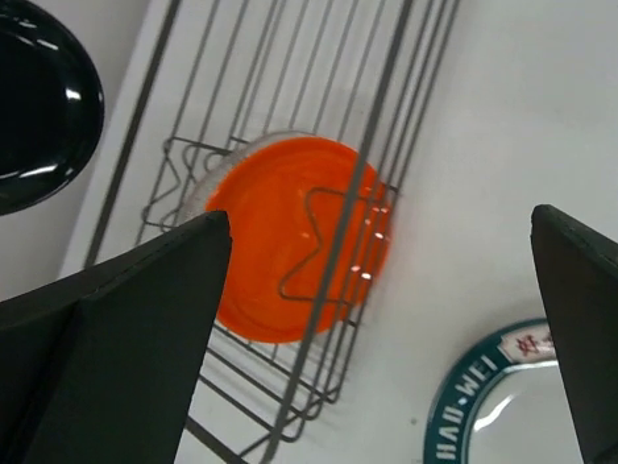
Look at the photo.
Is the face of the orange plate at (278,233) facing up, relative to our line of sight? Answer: No.
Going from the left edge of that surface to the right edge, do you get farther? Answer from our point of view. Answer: Yes.
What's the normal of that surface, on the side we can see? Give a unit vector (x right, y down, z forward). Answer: x=0.38, y=0.26, z=-0.89
